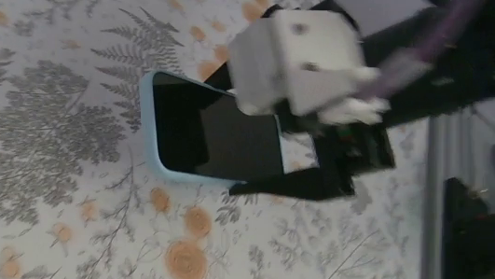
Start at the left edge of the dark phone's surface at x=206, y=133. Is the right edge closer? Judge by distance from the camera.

no

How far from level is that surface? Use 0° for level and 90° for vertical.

11°

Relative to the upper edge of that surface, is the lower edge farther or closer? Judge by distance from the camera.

closer

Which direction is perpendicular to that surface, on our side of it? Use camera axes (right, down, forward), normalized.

[0.75, -0.31, -0.59]

